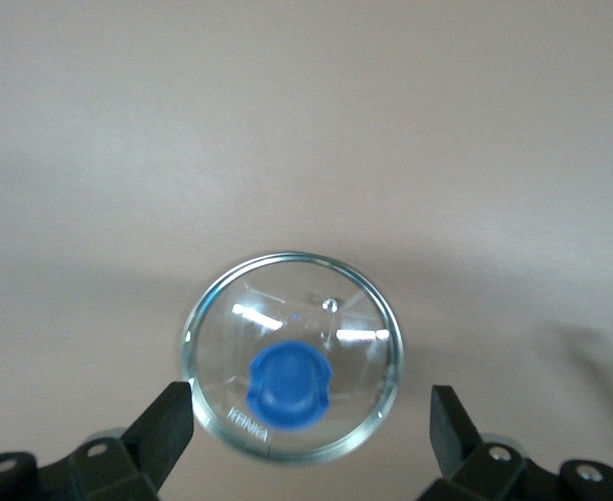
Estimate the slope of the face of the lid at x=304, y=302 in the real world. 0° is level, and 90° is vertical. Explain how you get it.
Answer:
Normal (right, down, forward): [-0.01, 0.08, -1.00]
Up: [0.00, 0.07, -1.00]
Result: 0°
